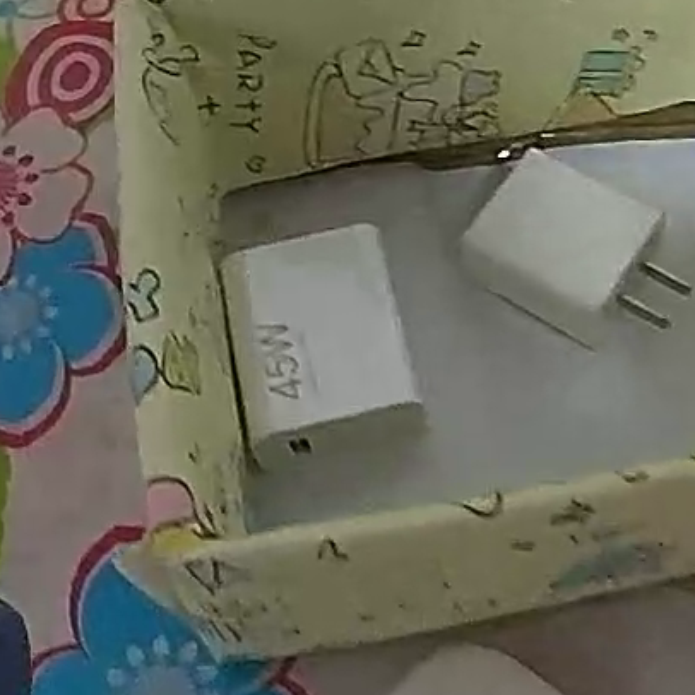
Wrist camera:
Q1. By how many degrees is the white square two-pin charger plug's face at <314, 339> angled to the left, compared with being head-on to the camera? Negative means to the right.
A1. 6

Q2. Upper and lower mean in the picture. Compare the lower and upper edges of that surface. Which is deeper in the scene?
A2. Upper

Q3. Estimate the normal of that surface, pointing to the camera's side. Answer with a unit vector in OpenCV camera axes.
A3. (-0.07, -0.45, -0.89)

